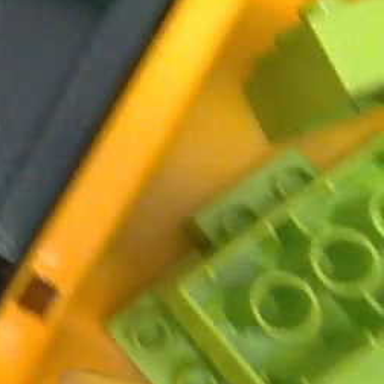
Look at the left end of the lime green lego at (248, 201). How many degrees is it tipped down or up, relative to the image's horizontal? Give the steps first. Ends: left (193, 241); right (307, 159)
Result: 36 degrees down.
